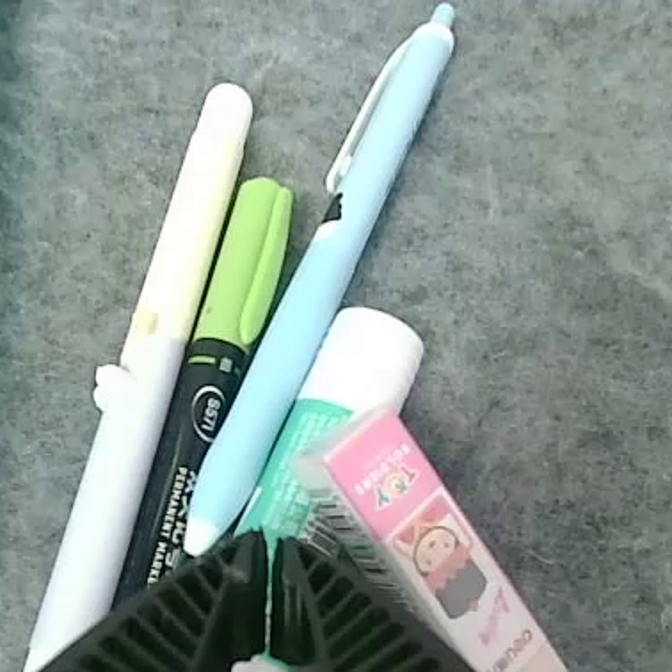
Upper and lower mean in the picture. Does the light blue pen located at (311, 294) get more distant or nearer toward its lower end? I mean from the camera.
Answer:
nearer
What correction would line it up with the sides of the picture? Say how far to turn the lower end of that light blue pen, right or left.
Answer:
turn it right by 24 degrees
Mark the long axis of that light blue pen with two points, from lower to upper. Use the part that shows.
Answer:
(195, 555) and (441, 1)
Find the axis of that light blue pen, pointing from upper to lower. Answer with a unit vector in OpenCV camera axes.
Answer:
x=-0.34, y=0.81, z=-0.47
